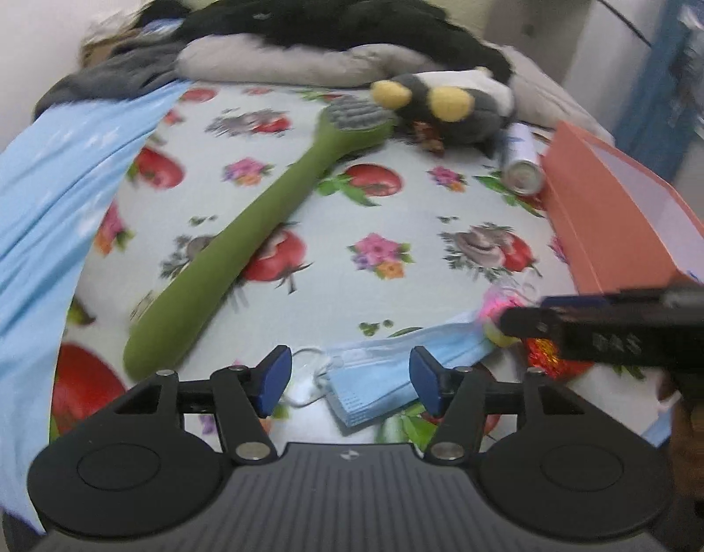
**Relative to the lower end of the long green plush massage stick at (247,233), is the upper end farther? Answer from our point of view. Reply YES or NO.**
YES

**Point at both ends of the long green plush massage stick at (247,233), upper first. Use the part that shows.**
(377,100) and (136,381)

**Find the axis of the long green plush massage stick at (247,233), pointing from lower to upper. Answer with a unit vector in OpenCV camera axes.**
[0.32, -0.68, 0.66]

